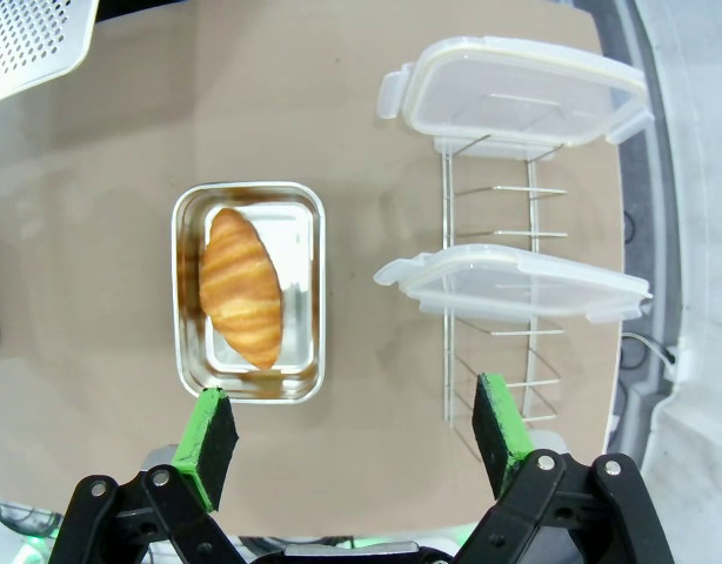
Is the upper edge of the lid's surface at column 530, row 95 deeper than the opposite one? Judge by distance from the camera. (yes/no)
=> No
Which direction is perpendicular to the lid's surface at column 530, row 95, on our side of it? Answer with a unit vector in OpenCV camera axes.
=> x=0.01, y=1.00, z=-0.04
